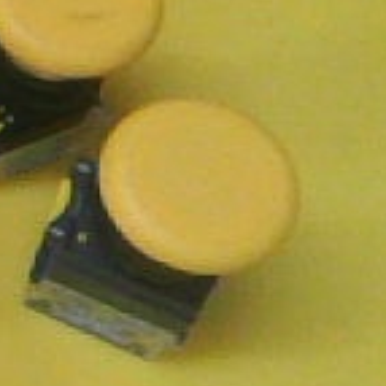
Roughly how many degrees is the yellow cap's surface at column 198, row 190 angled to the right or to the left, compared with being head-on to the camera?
To the right by 21°.
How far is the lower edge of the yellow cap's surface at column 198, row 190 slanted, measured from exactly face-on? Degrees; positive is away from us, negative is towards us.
-24
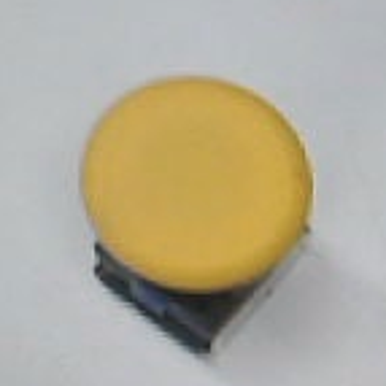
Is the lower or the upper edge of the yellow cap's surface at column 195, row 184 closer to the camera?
The lower edge.
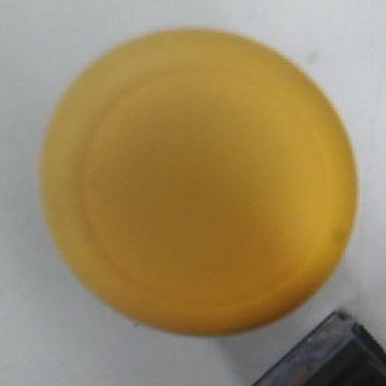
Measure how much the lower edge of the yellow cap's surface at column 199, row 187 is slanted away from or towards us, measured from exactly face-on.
Away from us by 3°.
